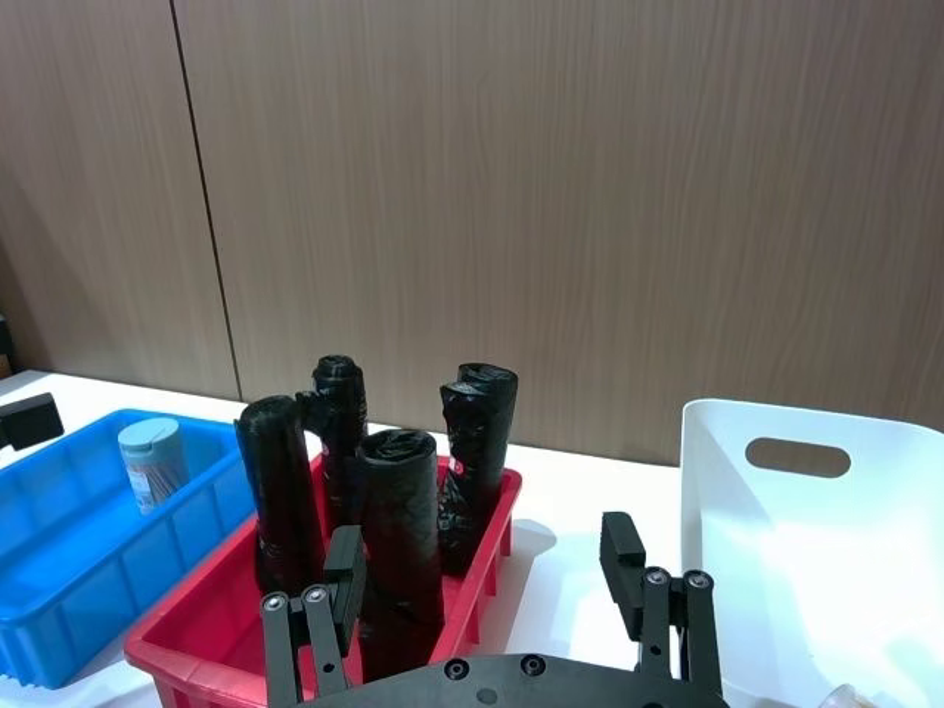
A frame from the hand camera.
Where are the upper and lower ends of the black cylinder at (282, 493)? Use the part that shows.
(268, 396) and (296, 594)

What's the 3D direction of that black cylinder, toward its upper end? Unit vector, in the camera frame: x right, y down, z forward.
(-0.02, -0.95, -0.31)

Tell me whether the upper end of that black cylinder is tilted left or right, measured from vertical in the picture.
Left.

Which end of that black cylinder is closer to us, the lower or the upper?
Upper.

